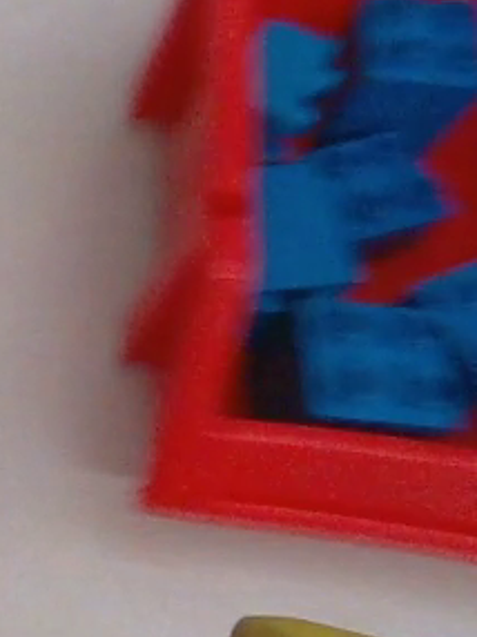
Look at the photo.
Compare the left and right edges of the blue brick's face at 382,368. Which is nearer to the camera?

the left edge

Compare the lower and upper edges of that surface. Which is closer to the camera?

the lower edge

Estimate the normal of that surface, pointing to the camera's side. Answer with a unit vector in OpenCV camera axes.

x=0.36, y=-0.45, z=-0.82

